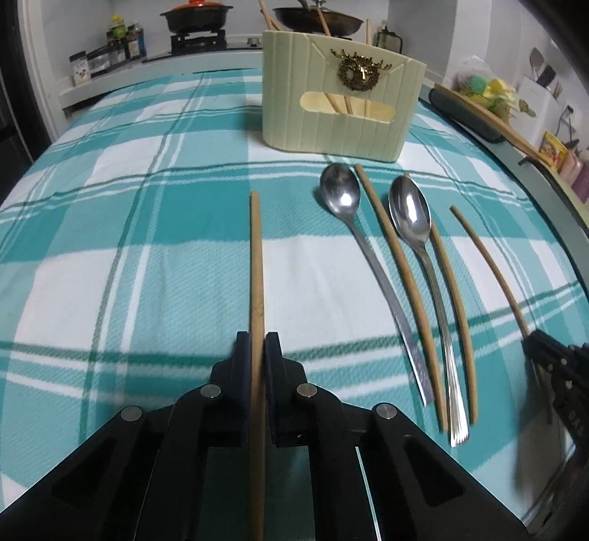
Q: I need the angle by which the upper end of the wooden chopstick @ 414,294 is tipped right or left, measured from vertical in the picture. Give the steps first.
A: Ends: upper 355,165; lower 443,432
Result: left by 18°
